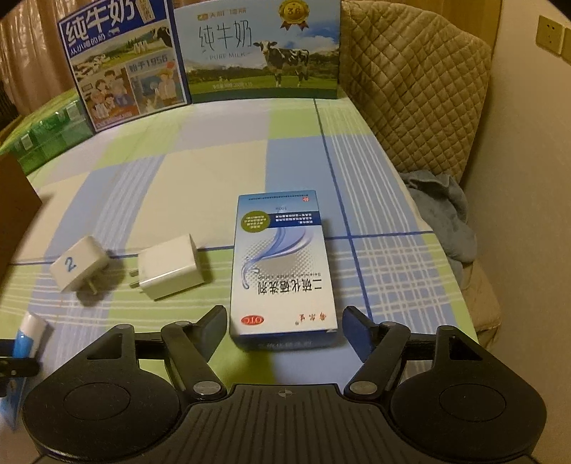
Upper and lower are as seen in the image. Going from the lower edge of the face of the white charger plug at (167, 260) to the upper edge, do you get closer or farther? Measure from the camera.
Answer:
farther
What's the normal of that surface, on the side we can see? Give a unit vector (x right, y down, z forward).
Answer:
[-0.03, -0.63, -0.77]
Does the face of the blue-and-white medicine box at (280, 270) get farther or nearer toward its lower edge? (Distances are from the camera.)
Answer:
nearer
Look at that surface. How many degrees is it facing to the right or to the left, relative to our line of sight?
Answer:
4° to the left
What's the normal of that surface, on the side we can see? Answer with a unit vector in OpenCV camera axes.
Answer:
[-0.05, -0.63, -0.78]
